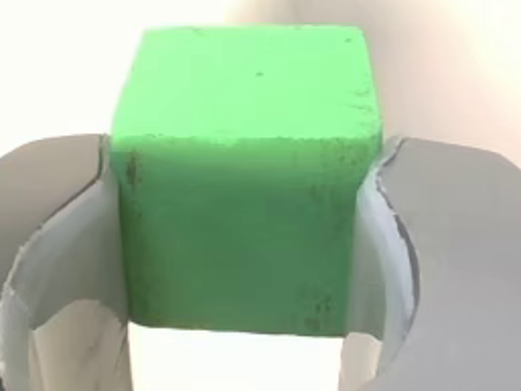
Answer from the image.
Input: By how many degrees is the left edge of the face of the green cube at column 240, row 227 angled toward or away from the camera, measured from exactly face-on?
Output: away by 2 degrees
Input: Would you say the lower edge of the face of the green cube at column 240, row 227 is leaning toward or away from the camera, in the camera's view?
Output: away
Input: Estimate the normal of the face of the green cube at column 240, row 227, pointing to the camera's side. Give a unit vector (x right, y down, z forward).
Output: x=-0.01, y=0.47, z=-0.89
